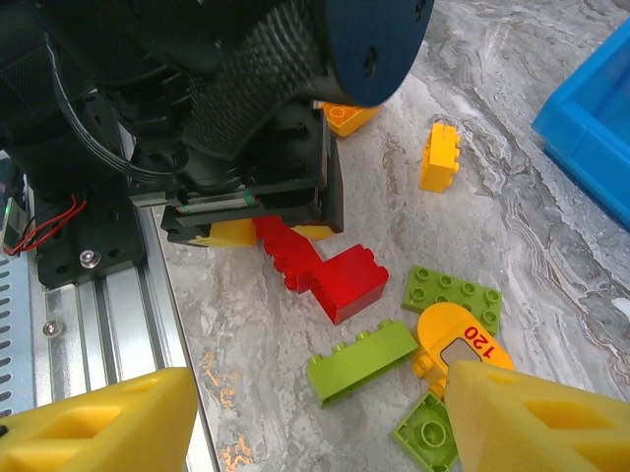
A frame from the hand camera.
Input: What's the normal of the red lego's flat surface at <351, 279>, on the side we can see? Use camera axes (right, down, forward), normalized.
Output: [0.02, -0.52, -0.85]
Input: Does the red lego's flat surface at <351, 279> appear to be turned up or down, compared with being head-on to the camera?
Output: Up.
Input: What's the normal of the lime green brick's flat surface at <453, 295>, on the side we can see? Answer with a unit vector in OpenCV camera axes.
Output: [-0.01, -0.53, -0.85]
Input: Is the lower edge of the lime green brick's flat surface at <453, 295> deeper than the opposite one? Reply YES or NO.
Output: NO
